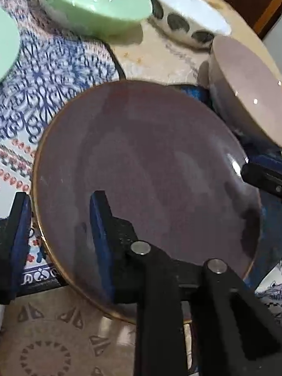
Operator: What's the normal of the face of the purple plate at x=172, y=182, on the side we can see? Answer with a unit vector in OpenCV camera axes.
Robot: [0.35, -0.34, -0.87]
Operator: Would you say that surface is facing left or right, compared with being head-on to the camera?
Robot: right
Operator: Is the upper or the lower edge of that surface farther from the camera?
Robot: the upper edge
